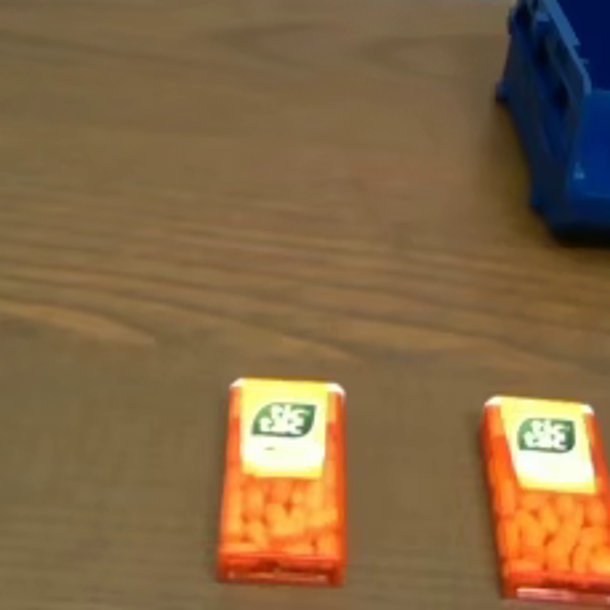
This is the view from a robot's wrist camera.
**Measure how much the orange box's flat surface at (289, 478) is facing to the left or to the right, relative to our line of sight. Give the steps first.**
Normal (right, down, forward): [0.05, -0.67, -0.74]
Result: 2° right.

